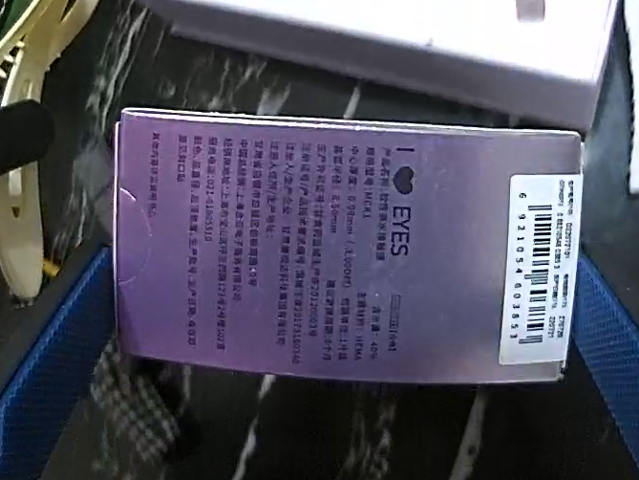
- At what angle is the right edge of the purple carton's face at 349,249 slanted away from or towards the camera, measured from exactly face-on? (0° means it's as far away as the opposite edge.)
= towards by 1 degree
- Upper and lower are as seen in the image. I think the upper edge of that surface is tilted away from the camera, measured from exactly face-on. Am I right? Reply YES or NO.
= NO
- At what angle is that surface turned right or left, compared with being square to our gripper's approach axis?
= left by 2 degrees
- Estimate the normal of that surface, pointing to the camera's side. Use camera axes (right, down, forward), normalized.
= x=-0.07, y=0.17, z=-0.98
